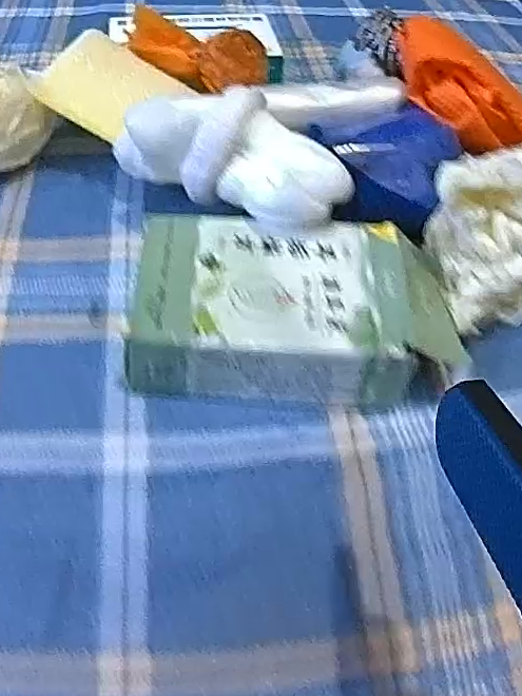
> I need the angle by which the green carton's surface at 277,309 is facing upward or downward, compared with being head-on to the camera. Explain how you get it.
Normal (right, down, forward): [0.12, -0.61, -0.78]
Result: 41 degrees up.
